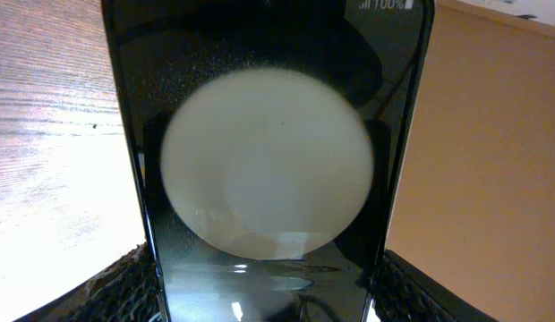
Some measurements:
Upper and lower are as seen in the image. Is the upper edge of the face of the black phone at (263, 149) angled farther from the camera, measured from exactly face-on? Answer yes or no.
No
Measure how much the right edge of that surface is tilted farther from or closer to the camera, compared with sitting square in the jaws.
1 deg closer
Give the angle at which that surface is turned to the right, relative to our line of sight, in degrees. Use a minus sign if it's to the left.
-2
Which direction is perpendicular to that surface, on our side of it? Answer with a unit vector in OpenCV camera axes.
x=0.01, y=0.35, z=-0.94
